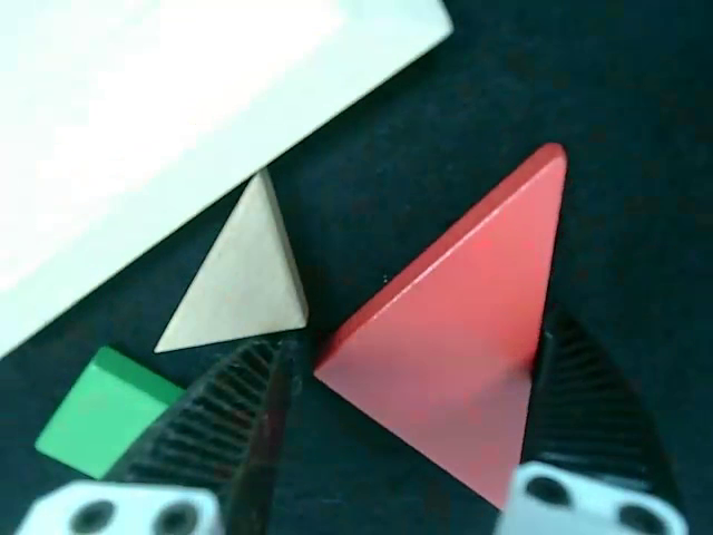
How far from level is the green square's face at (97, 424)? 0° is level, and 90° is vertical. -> 2°
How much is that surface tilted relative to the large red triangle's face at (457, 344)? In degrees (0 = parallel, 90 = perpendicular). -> 2°
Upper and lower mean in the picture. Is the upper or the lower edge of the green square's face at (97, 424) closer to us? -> Upper
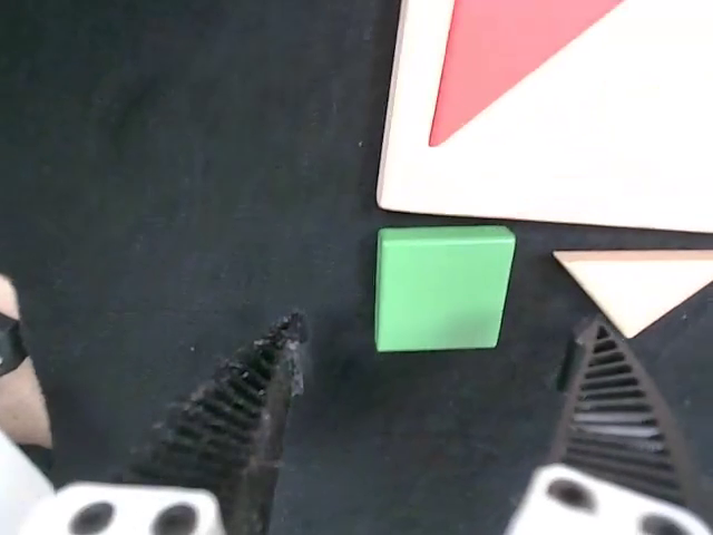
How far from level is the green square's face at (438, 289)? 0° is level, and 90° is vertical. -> 1°
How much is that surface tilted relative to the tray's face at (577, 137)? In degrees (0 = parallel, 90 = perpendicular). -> 3°
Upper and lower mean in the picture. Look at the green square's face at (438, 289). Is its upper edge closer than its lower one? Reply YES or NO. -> YES
